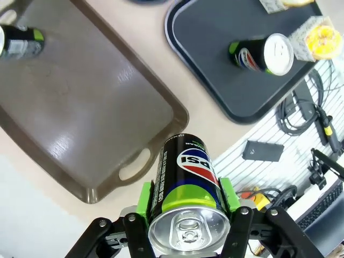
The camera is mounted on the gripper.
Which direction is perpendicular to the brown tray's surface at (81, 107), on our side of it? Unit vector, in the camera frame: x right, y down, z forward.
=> x=0.13, y=0.38, z=-0.92
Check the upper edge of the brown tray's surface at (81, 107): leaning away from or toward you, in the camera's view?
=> toward me
